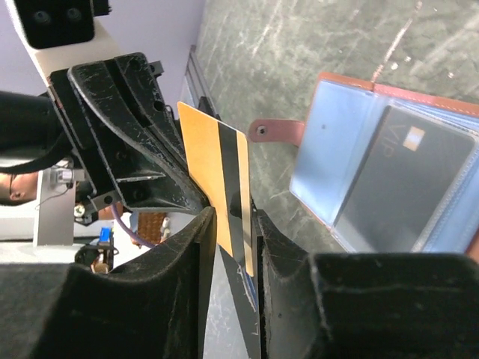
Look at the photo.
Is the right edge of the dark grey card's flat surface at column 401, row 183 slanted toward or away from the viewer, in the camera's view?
toward the viewer
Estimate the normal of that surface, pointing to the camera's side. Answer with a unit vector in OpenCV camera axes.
x=-0.92, y=-0.05, z=-0.39
